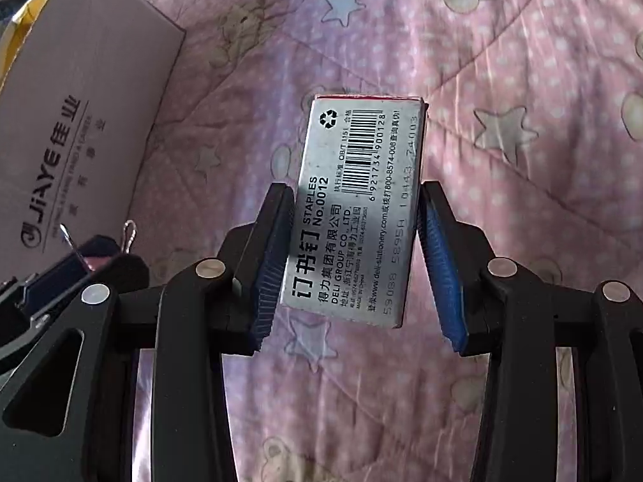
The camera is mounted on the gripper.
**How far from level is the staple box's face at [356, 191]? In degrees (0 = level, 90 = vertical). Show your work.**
Normal (right, down, forward): x=-0.40, y=-0.04, z=-0.92
Up: x=-0.50, y=-0.15, z=-0.85
Result: 9 deg

